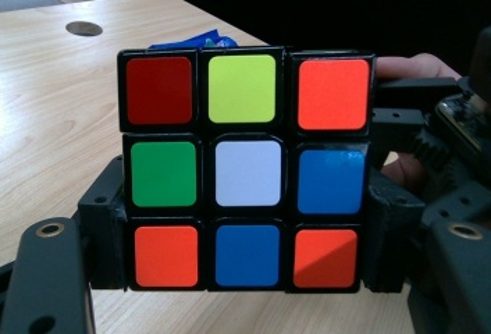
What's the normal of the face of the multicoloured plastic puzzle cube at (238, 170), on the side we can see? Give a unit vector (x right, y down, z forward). [0.10, 0.15, -0.98]
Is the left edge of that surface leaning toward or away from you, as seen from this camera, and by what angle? 4 deg toward
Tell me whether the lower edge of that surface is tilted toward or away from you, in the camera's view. away
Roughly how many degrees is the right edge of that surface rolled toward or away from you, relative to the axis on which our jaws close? 2 deg toward
